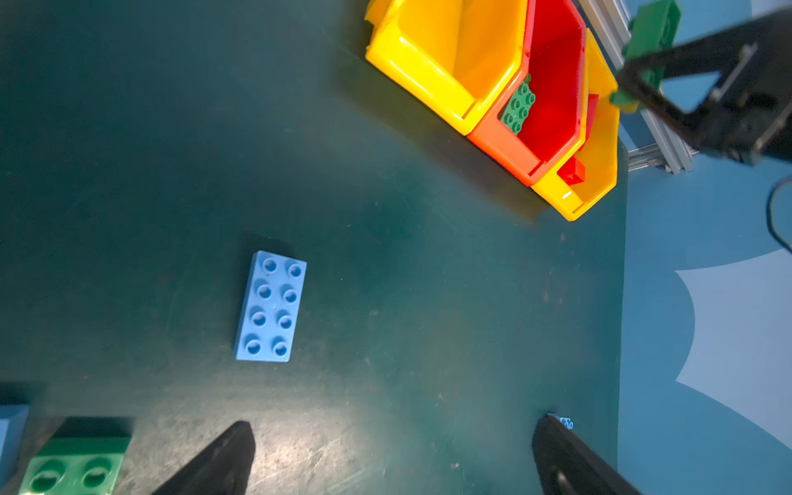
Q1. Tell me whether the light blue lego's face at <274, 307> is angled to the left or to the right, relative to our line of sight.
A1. Right.

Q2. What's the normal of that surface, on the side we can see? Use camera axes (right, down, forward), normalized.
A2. x=0.60, y=-0.08, z=-0.79

